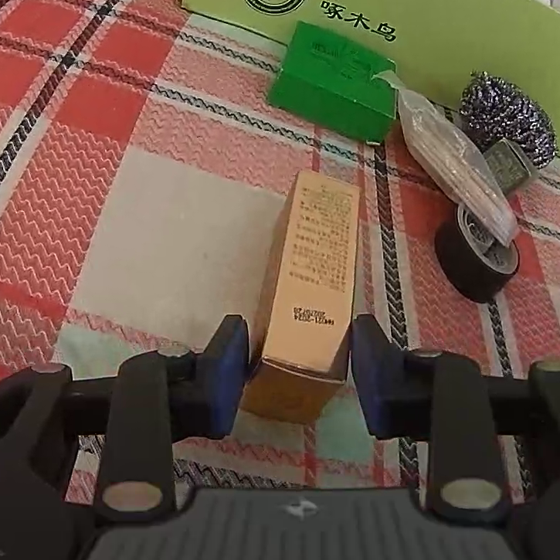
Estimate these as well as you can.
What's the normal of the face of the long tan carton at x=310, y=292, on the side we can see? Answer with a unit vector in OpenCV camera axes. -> [0.23, -0.54, -0.81]
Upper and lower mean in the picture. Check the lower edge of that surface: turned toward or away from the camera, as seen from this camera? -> toward the camera
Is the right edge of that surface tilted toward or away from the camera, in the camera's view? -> away from the camera
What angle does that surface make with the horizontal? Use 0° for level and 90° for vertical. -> 8°
